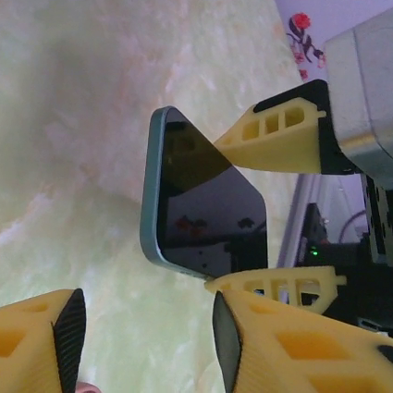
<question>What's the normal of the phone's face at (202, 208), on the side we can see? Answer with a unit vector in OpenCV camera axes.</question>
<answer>x=0.89, y=-0.11, z=-0.44</answer>
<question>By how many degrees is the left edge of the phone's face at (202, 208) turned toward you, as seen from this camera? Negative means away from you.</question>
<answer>65</answer>
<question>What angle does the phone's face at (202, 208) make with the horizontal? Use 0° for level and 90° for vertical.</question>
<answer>5 deg.</answer>
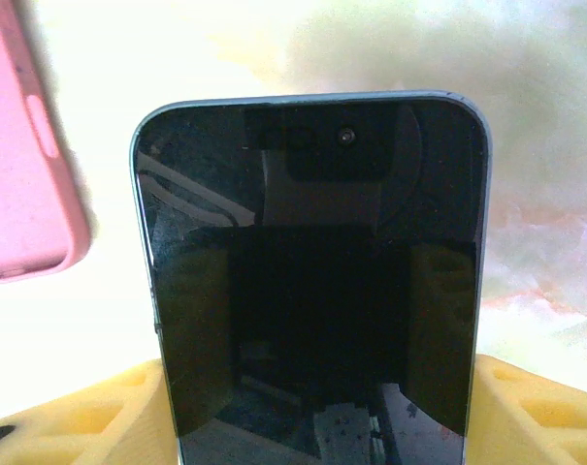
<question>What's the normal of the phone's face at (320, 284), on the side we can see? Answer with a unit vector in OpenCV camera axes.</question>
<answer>x=-0.06, y=0.25, z=-0.97</answer>
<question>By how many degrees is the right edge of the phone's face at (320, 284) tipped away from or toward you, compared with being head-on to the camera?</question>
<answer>0 deg.</answer>
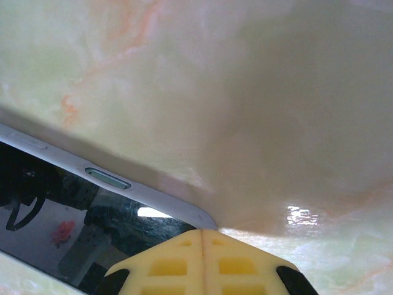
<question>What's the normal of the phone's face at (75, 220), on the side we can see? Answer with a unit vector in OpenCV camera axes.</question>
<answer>x=-0.27, y=0.30, z=-0.92</answer>
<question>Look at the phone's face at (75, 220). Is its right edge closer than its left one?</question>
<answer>Yes.</answer>
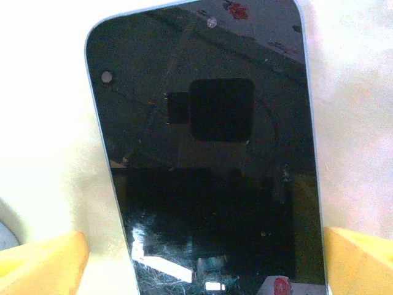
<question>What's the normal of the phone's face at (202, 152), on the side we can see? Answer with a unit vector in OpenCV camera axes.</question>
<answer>x=-0.04, y=0.15, z=-0.99</answer>
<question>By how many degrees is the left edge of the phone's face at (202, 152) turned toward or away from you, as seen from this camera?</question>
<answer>1 deg away.</answer>
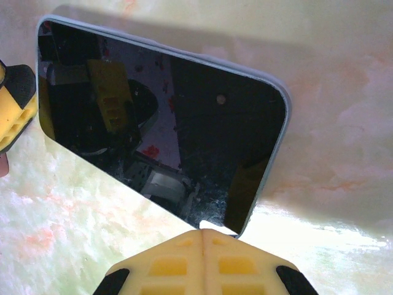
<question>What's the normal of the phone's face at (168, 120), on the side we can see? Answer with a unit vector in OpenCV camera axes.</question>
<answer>x=-0.45, y=0.24, z=-0.86</answer>
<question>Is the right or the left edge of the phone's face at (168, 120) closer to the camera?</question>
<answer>Right.</answer>
